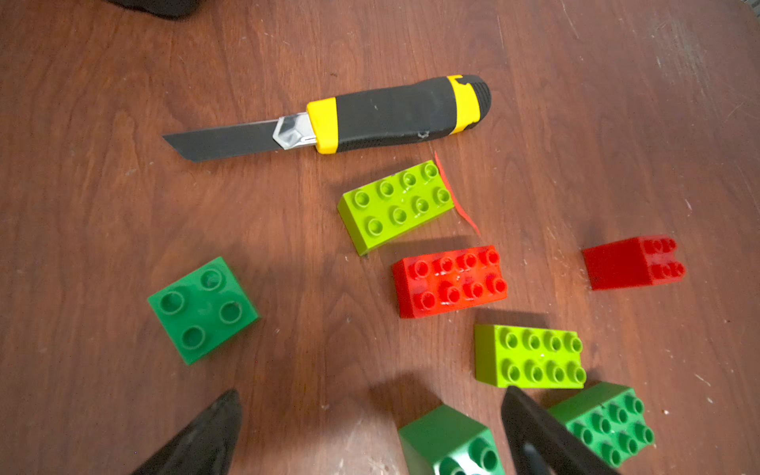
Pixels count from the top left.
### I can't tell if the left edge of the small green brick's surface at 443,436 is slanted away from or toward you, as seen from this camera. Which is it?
Away

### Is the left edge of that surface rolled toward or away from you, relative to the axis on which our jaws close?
Away

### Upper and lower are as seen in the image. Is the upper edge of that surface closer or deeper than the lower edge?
Deeper

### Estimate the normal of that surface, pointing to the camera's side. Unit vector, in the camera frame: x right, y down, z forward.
(-0.32, -0.94, 0.16)

